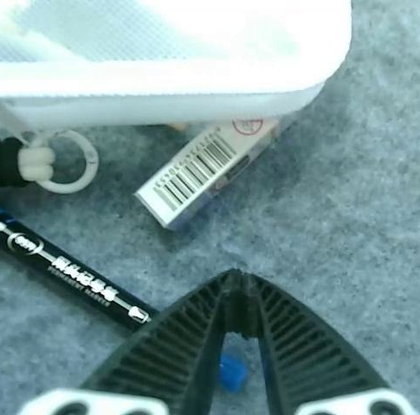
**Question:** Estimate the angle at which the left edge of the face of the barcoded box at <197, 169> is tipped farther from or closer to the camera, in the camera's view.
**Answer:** 11 degrees farther.

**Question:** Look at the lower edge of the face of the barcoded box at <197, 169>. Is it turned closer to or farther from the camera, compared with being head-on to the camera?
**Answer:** Closer.

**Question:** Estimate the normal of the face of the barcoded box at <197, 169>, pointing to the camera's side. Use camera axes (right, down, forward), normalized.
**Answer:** (-0.16, -0.14, -0.98)

